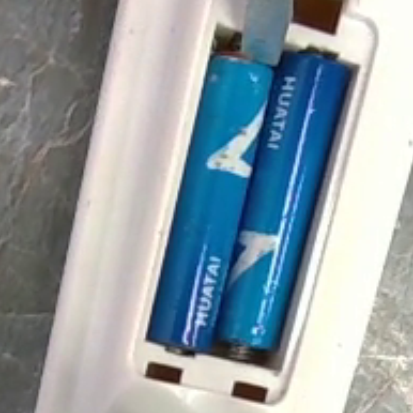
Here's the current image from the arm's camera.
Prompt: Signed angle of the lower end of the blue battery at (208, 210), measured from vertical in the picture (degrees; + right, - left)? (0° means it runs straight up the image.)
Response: -12

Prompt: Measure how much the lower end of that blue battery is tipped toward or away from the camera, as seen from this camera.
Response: toward by 6 deg

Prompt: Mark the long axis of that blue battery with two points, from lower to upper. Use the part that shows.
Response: (178, 349) and (242, 57)

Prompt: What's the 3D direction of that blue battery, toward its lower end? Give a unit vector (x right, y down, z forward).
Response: (-0.21, 0.97, -0.11)

